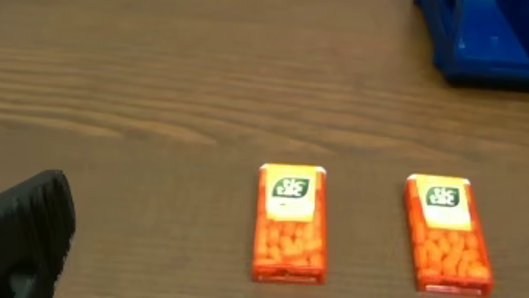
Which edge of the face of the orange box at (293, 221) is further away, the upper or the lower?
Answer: Upper
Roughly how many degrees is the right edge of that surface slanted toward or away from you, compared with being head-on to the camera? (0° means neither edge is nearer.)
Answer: 2 degrees away
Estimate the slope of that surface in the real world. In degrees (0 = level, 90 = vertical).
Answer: 4 degrees
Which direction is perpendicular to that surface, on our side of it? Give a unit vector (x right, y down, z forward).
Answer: x=-0.01, y=-0.63, z=-0.78
